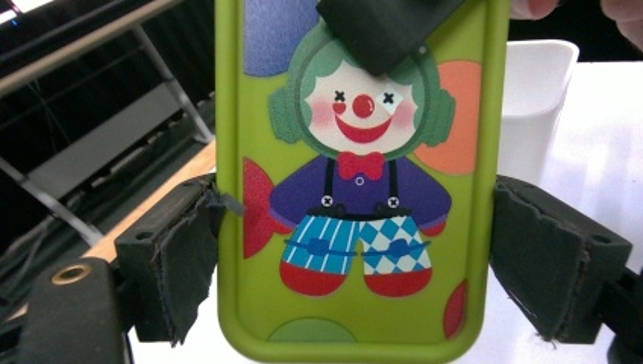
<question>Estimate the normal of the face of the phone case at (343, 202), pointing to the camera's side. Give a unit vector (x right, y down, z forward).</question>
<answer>(-0.05, 0.13, -0.99)</answer>
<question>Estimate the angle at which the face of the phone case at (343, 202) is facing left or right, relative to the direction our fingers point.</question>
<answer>3 degrees left.</answer>
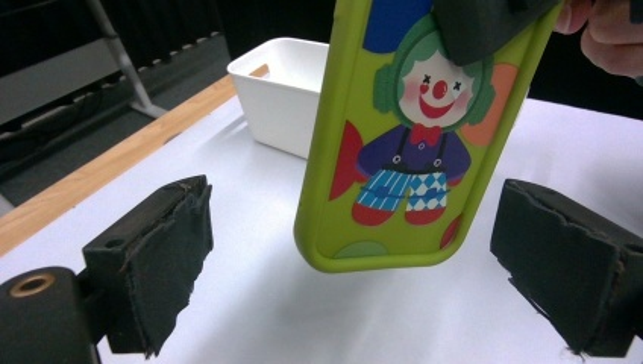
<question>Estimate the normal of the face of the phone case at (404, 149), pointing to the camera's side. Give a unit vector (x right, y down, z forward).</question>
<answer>(0.32, 0.42, -0.85)</answer>
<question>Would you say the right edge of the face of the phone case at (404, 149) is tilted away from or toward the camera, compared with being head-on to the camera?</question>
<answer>Away.</answer>
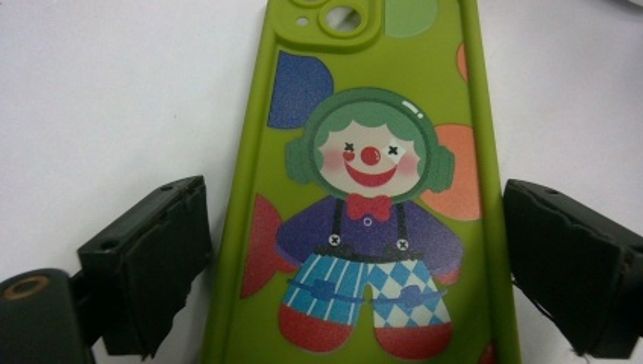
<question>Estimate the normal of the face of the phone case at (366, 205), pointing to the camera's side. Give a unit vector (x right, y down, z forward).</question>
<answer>(-0.01, -0.35, -0.94)</answer>
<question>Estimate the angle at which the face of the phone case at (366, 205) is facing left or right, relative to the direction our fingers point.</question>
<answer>1 degree left.</answer>
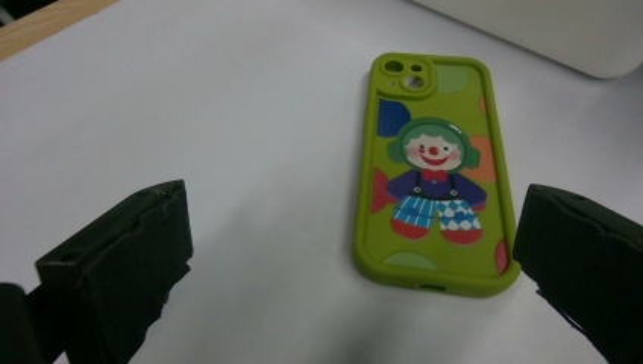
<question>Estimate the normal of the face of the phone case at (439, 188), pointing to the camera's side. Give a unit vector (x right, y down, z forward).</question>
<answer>(-0.04, -0.51, -0.86)</answer>
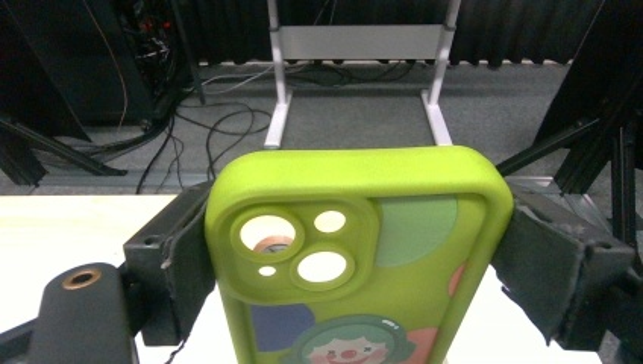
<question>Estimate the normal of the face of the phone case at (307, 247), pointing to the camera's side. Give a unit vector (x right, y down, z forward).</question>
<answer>(0.10, 0.50, -0.86)</answer>
